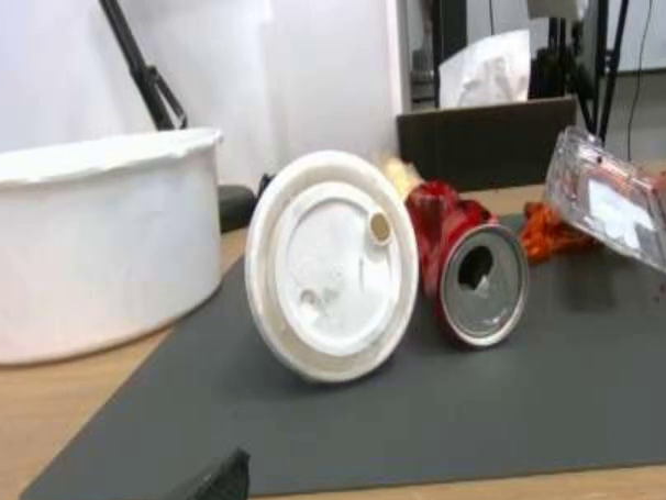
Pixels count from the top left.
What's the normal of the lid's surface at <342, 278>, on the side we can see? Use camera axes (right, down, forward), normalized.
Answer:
(0.10, -0.06, -0.99)
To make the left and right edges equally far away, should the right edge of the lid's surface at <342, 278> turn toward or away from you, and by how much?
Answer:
Turn it toward me by 7°
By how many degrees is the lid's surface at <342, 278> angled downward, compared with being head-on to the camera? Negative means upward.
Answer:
-1
